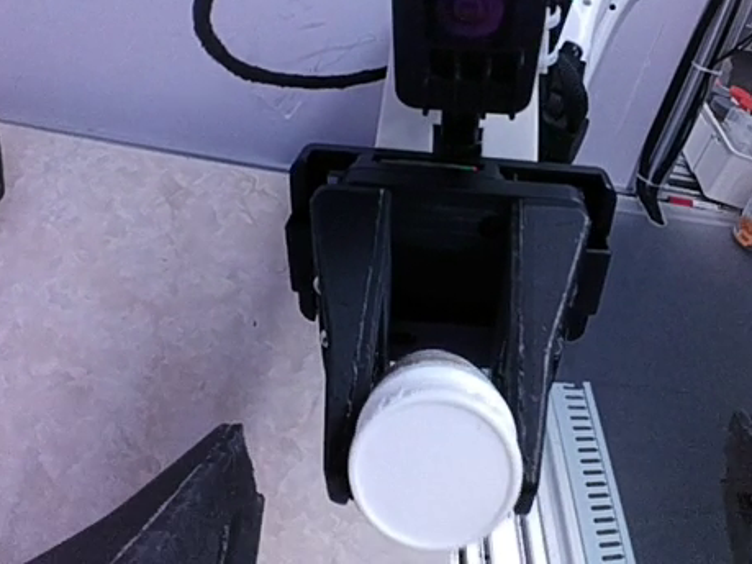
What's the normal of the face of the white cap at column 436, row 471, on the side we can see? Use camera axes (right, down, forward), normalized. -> x=-0.15, y=-0.03, z=-0.99
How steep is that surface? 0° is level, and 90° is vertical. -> 46 degrees
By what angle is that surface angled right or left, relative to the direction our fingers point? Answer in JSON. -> {"direction": "right", "degrees": 3}
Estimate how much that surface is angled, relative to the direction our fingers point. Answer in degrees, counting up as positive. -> 39
